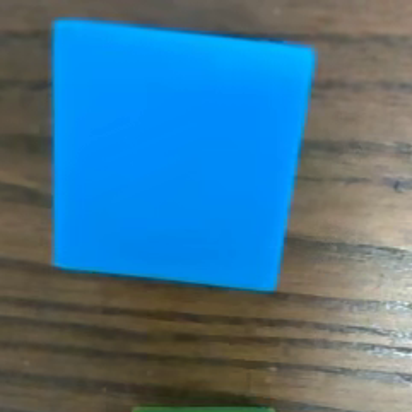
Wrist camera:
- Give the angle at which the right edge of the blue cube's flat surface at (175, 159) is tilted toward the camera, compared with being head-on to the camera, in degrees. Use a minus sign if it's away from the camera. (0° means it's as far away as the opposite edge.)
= 6
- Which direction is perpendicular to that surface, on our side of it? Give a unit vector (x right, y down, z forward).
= x=-0.06, y=0.17, z=-0.98
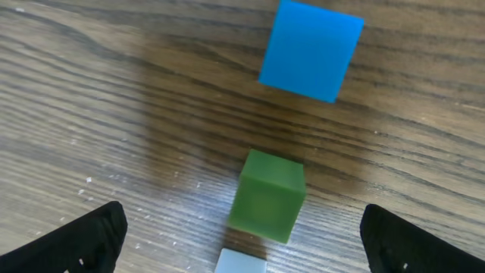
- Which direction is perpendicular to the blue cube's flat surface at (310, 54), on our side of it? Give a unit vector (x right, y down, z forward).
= x=-0.19, y=0.27, z=-0.94
